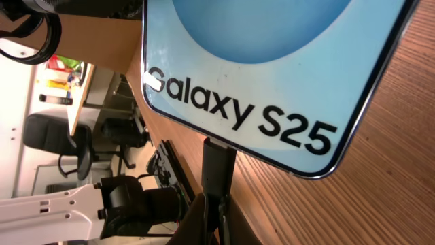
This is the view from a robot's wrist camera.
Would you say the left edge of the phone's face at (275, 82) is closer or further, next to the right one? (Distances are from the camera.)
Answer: Further.
